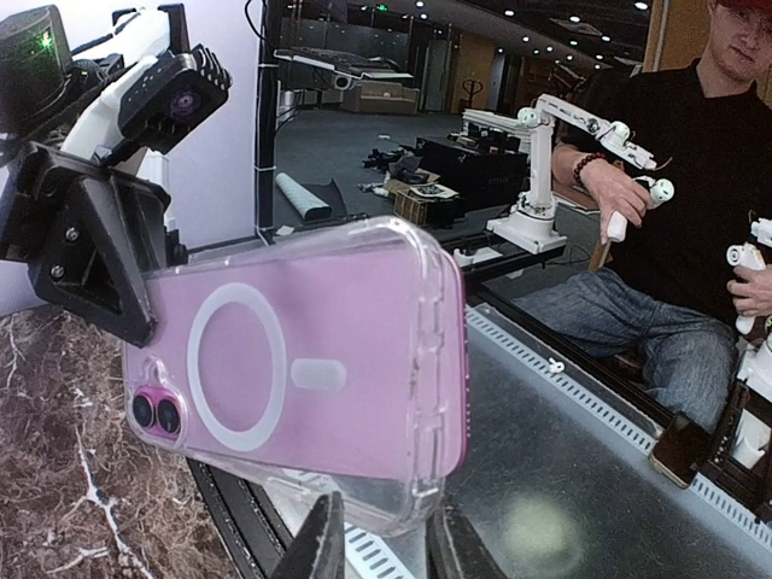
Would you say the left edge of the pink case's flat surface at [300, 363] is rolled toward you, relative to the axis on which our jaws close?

No

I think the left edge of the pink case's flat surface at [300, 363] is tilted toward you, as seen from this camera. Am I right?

No

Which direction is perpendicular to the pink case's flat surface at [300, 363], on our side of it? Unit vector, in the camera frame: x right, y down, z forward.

(-0.35, -0.04, -0.93)

